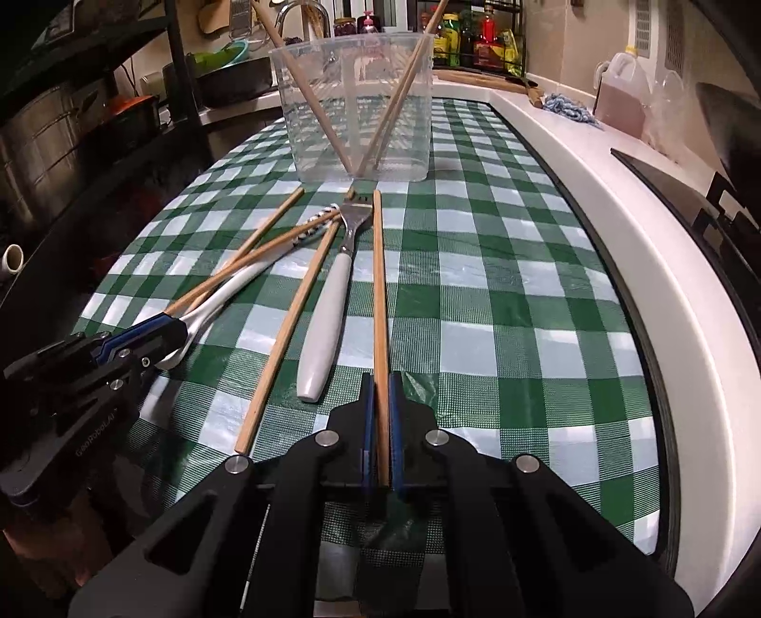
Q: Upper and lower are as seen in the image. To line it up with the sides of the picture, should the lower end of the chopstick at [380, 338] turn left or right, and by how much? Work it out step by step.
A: Ends: lower [384, 486]; upper [376, 189]
Result: Turn it 2° left.
